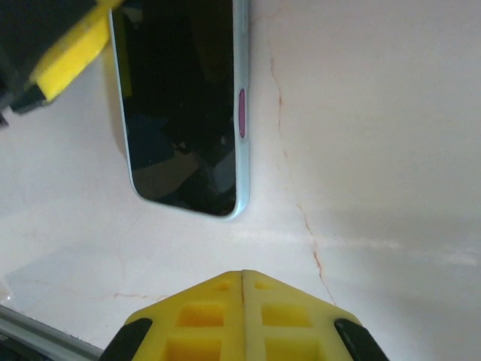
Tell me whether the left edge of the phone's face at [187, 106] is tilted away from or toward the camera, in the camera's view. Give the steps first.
Normal (right, down, forward): x=-0.47, y=0.25, z=-0.84
Result: Away

